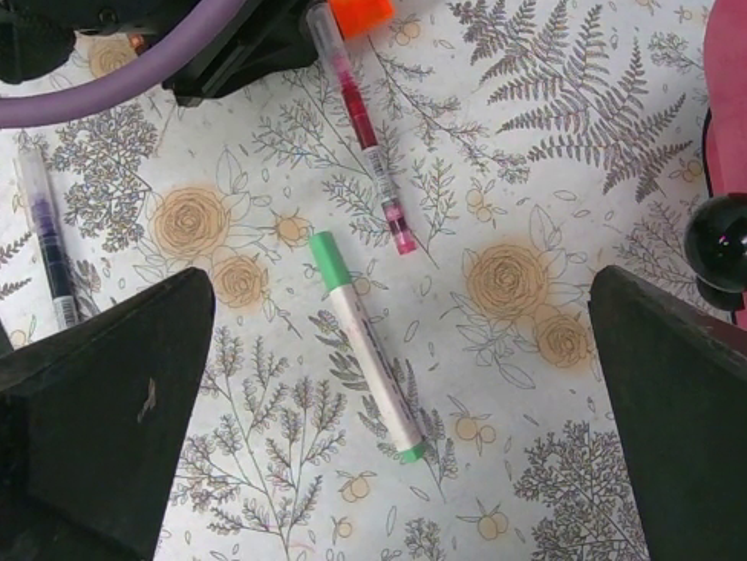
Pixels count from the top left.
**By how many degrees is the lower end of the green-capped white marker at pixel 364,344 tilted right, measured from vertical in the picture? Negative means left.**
24

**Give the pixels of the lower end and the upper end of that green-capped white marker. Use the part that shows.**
416,460 and 316,234

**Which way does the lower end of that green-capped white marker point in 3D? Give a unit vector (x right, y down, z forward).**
x=0.41, y=0.90, z=-0.12

